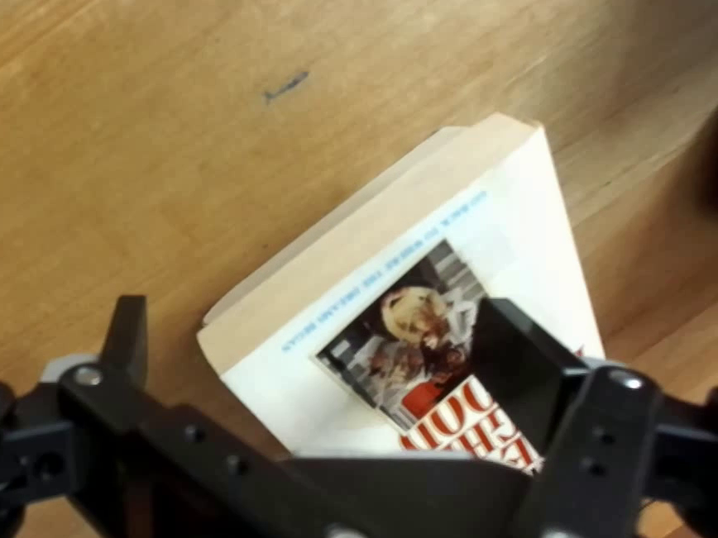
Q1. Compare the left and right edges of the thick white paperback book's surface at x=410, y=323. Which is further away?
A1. The right edge.

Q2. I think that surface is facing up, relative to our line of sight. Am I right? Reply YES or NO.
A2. NO

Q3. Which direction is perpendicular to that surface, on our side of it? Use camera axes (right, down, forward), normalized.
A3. [0.44, 0.44, -0.79]

